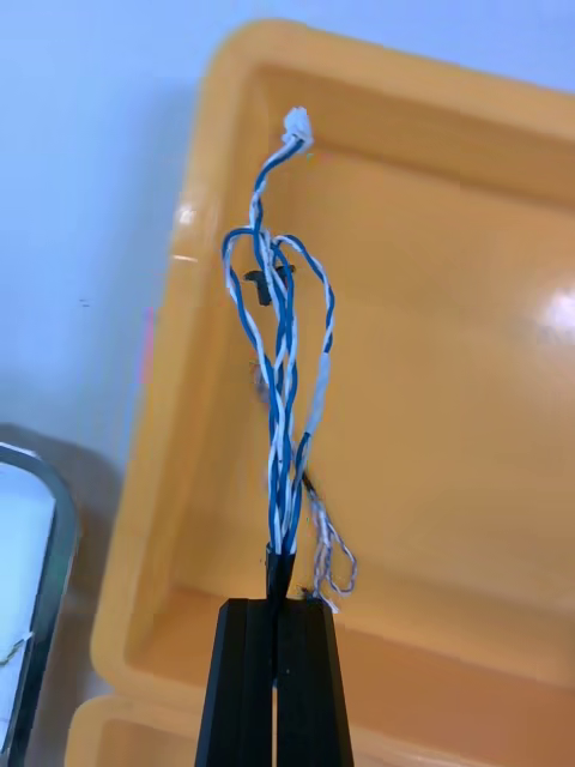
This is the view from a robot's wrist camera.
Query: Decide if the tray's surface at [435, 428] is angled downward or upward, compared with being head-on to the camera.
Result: Down.
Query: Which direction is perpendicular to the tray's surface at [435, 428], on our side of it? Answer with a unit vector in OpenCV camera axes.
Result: x=-0.04, y=0.18, z=-0.98
